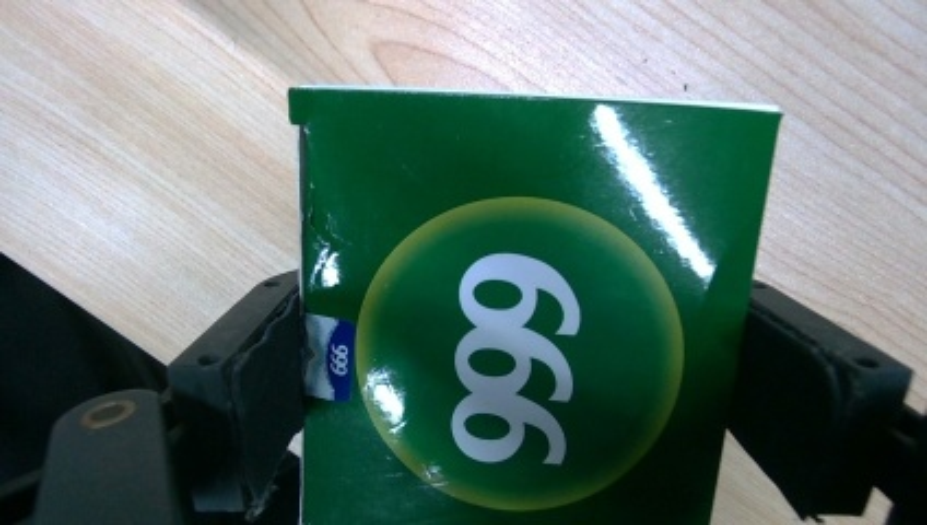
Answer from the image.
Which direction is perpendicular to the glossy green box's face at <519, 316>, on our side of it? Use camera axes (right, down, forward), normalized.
[-0.08, 0.19, -0.98]
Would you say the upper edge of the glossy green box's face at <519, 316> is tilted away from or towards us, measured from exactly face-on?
towards us
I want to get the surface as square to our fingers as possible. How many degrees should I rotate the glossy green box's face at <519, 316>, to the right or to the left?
turn it to the right by 5 degrees
